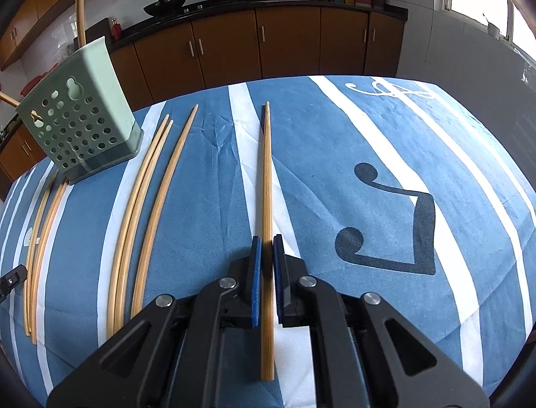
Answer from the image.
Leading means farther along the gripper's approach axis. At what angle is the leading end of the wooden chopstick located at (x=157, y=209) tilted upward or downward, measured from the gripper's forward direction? 37 deg up
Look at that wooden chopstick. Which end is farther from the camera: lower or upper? upper
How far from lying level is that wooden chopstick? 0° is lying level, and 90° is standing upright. 0 deg
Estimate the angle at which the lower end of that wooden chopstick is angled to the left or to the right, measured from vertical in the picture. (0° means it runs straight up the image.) 16 deg left
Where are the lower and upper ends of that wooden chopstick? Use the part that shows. (x=136, y=318) and (x=198, y=104)
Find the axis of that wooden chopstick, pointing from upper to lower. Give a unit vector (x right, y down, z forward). [0.03, 0.83, -0.56]
